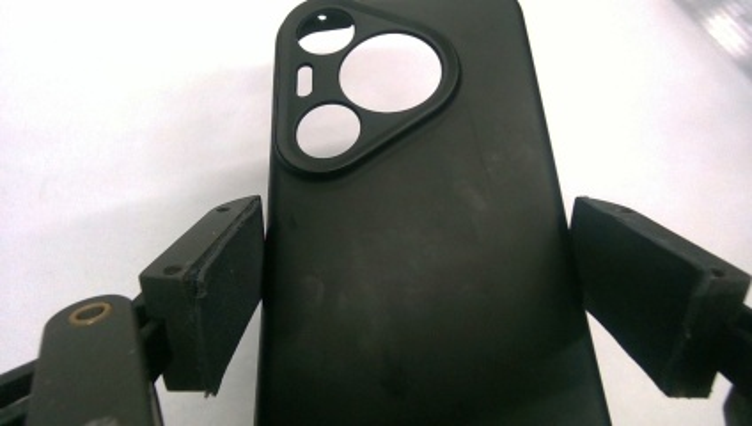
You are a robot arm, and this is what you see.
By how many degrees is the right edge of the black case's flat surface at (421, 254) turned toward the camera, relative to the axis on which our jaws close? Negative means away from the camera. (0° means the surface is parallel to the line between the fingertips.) 4
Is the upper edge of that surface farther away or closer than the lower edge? Farther away.
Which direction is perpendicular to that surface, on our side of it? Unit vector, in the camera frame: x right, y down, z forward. (-0.06, -0.29, -0.96)
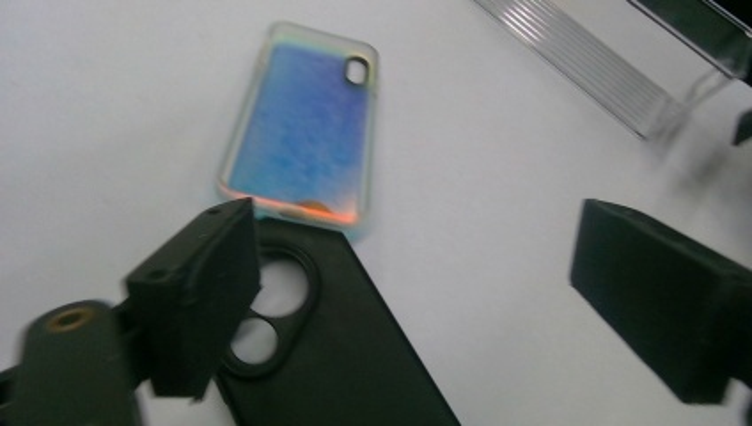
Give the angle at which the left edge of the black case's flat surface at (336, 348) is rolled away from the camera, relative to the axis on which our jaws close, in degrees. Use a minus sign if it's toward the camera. -16
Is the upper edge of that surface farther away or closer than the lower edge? Farther away.
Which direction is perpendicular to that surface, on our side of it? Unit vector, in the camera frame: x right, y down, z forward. (0.28, -0.46, -0.84)
